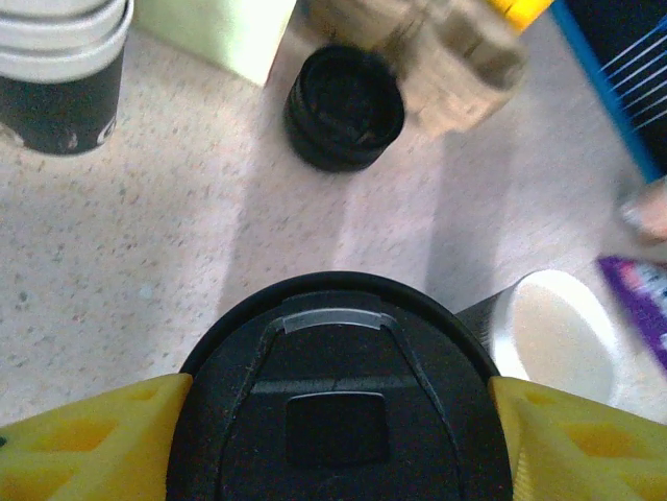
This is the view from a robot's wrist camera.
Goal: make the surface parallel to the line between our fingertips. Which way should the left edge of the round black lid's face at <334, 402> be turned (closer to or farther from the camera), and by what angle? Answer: Turn it farther from the camera by 3°.
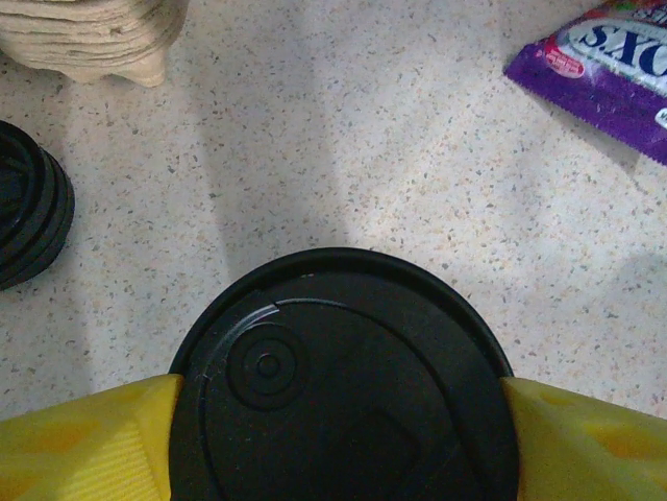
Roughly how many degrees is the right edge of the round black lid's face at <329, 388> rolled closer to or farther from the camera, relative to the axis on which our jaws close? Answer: Closer by 3°.
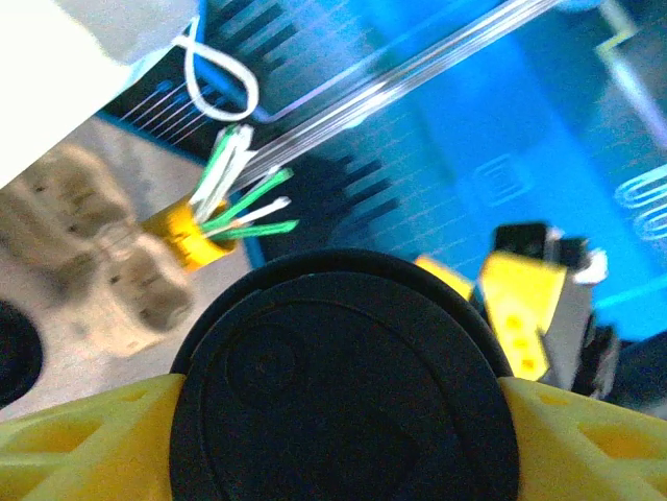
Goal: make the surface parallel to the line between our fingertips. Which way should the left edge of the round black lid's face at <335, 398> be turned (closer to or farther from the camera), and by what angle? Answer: Turn it closer to the camera by 6°.
